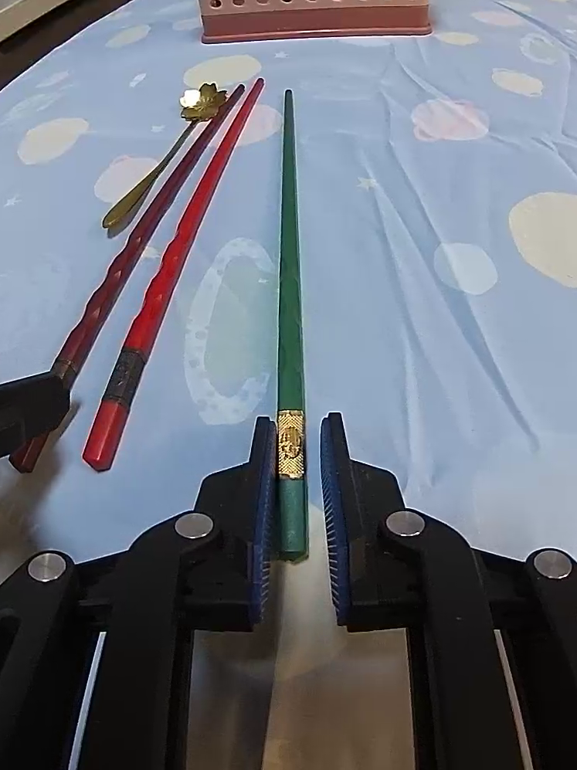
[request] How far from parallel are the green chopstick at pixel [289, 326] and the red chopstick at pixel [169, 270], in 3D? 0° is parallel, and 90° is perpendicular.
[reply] 9°
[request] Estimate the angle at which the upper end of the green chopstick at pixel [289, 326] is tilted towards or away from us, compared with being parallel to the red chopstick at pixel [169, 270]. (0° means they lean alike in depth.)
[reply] 2° away from us
